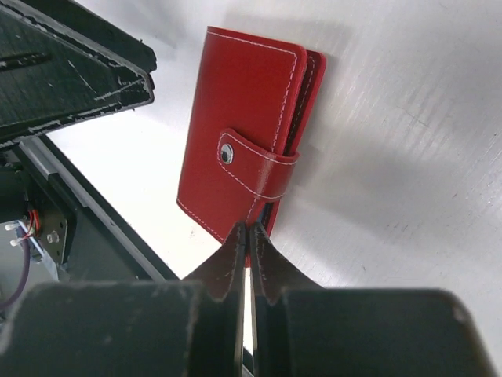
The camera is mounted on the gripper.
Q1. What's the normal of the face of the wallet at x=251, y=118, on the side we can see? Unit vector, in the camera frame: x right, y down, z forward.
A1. x=-0.72, y=0.12, z=-0.68

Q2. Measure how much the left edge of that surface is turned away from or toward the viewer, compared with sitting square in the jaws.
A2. 46° away from the viewer

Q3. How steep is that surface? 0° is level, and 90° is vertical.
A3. 11°

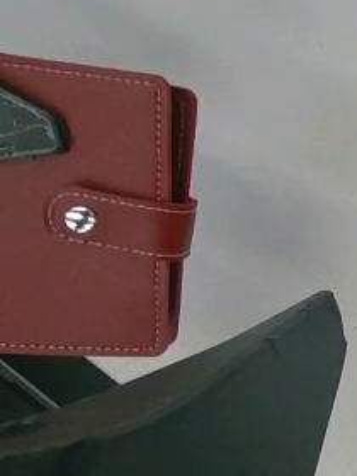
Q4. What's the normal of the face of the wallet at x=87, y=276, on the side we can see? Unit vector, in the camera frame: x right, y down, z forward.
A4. x=-0.29, y=0.22, z=-0.93

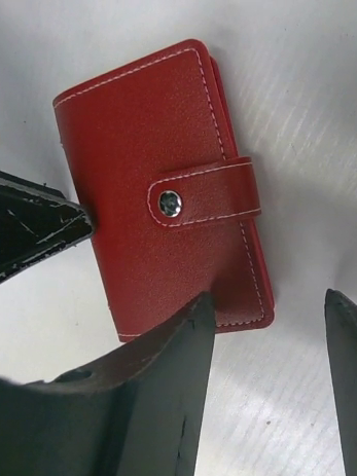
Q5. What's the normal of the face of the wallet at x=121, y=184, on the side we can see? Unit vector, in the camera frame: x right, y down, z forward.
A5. x=-0.52, y=0.18, z=-0.83

